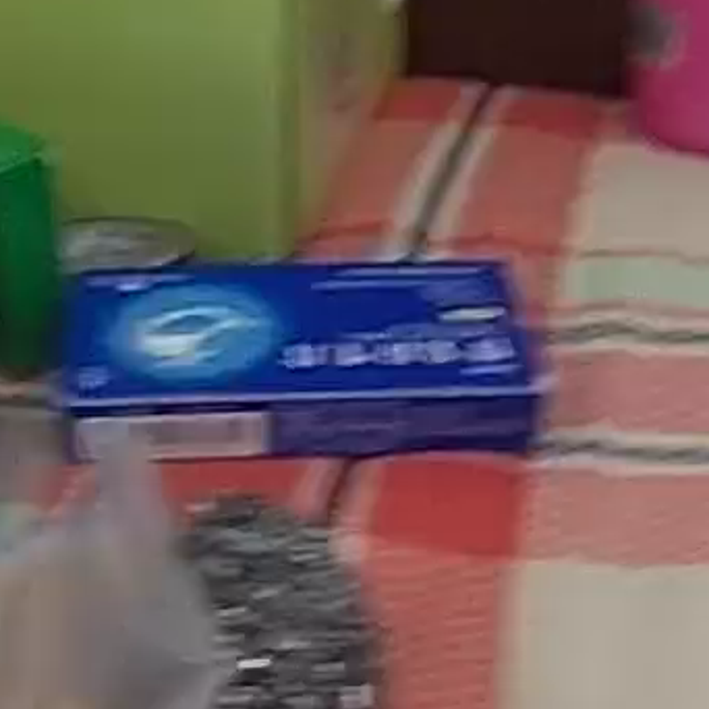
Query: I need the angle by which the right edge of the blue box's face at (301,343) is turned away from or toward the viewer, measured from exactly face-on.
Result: away from the viewer by 1°
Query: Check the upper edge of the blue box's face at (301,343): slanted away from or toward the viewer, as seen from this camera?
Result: away from the viewer
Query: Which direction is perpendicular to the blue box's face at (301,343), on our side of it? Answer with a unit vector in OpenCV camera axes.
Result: x=0.03, y=-0.82, z=-0.58
